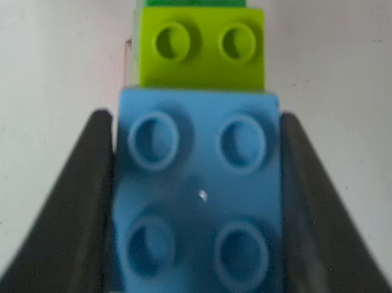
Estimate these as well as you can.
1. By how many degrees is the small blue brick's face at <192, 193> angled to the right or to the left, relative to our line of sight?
0 degrees
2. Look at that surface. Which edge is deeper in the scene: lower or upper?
the lower edge
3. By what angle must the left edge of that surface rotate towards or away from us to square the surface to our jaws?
0 degrees
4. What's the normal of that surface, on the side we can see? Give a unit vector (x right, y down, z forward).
[0.01, 0.18, -0.98]
